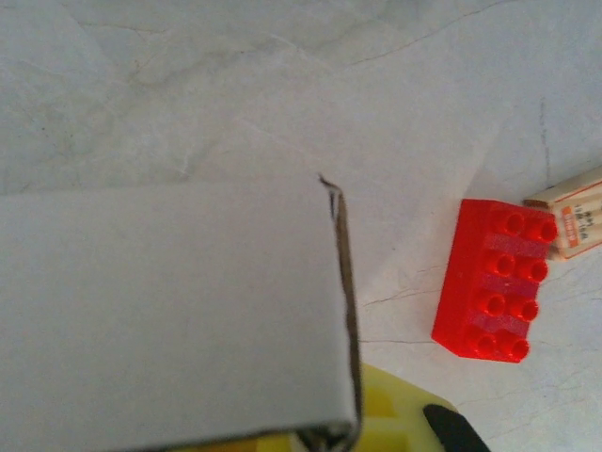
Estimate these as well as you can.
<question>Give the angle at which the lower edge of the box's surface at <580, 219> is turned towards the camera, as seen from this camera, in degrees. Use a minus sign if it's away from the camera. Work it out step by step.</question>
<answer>Normal (right, down, forward): (0.21, 0.06, -0.98)
Result: -4</answer>
